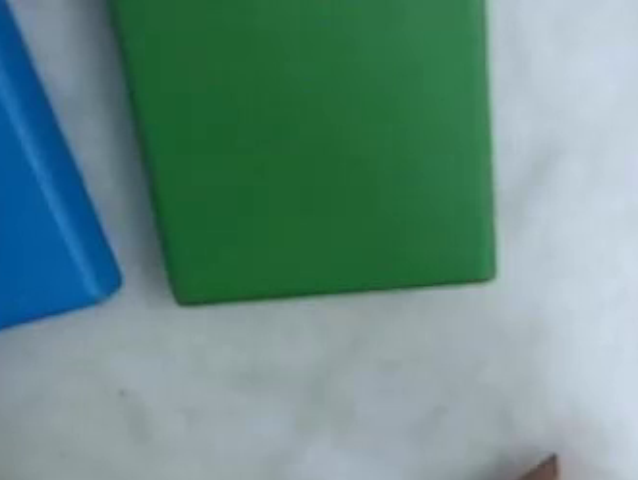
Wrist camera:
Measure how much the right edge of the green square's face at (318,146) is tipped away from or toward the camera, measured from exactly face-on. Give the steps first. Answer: Normal (right, down, forward): [-0.10, 0.23, -0.97]
Result: toward by 6°
